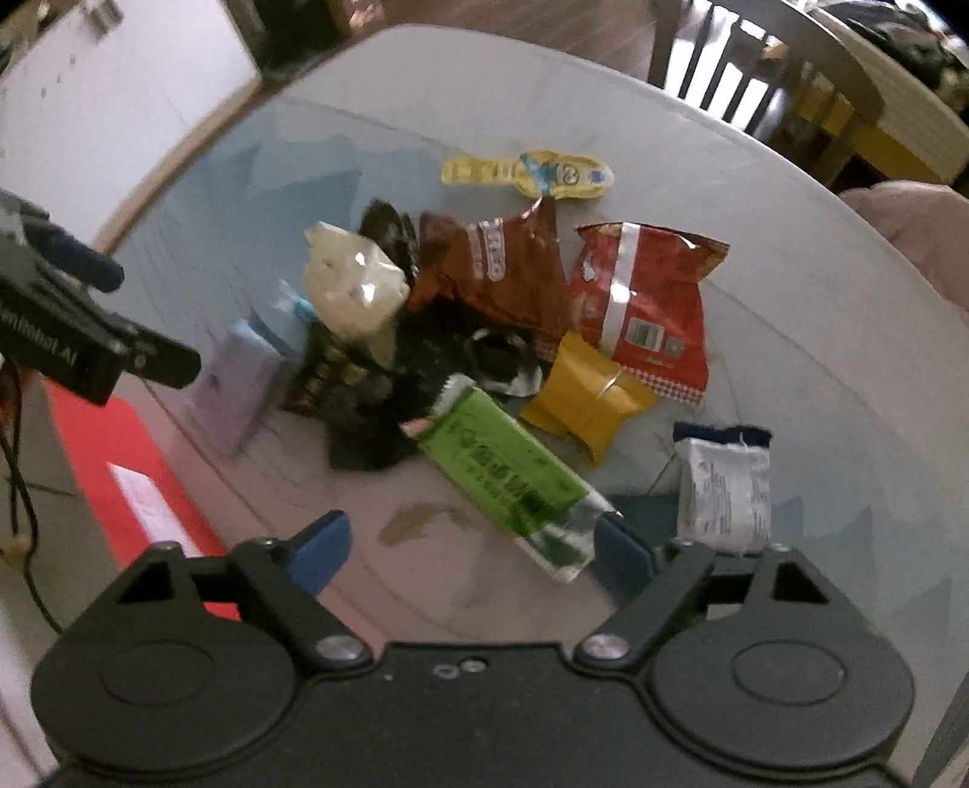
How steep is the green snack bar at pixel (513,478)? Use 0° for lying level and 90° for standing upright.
0 degrees.
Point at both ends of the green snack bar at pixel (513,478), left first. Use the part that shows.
(429,398) and (596,557)
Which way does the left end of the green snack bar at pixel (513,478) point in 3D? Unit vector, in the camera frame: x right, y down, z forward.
(-0.71, -0.66, 0.25)
